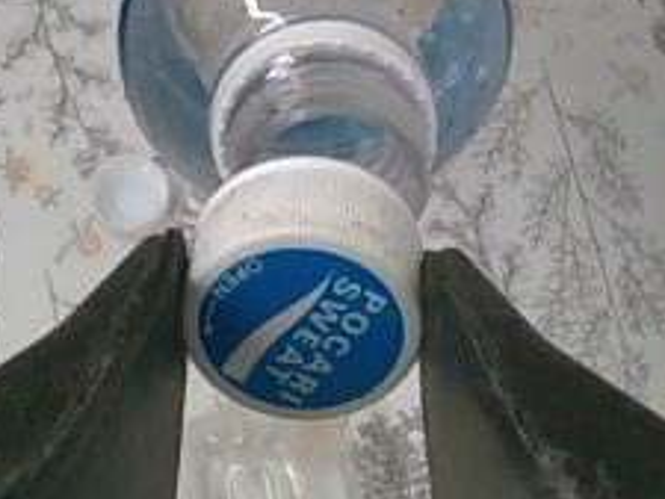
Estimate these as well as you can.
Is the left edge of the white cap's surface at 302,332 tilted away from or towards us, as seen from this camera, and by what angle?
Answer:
away from us by 3 degrees
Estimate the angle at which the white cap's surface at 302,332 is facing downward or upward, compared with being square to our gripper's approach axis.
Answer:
upward by 22 degrees
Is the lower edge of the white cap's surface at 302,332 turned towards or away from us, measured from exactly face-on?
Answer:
away from us
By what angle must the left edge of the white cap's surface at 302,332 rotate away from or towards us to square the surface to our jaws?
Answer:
turn it towards us by 1 degree
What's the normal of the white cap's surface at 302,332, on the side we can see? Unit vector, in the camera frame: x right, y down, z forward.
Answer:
(-0.02, 0.55, -0.83)
